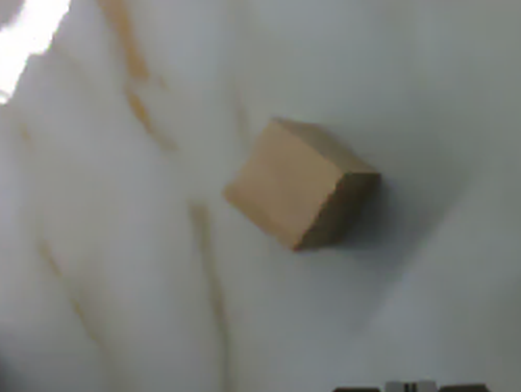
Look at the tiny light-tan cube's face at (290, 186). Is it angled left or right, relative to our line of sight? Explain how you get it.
Normal (right, down, forward): (-0.50, -0.03, -0.87)
Result: Left.

